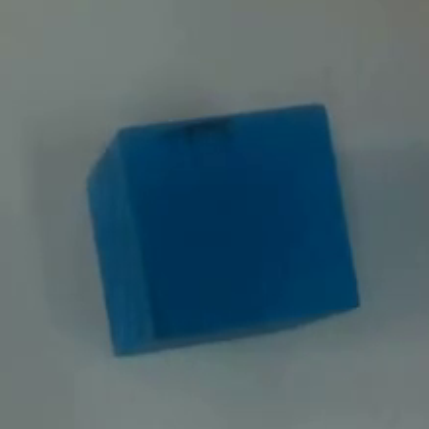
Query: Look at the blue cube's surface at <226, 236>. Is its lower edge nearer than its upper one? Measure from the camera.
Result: yes
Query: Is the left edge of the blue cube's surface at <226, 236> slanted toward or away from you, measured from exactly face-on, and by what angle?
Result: 15 degrees toward me
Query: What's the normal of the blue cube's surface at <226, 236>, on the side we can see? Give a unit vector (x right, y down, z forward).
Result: (0.24, -0.21, -0.95)
